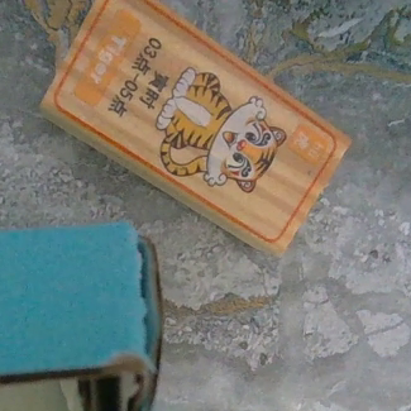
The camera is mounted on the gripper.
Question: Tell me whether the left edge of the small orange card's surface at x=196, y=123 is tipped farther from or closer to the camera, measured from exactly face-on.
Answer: Closer

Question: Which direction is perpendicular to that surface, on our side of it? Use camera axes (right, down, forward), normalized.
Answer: x=0.25, y=0.04, z=-0.97

